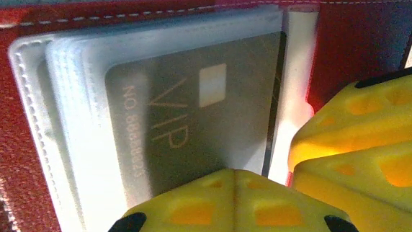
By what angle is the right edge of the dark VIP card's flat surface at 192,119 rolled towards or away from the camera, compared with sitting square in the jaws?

42 degrees away

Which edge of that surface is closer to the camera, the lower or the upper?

Upper

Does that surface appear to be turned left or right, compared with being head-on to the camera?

Right

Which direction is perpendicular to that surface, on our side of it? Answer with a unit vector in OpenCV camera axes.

x=0.59, y=0.40, z=-0.70

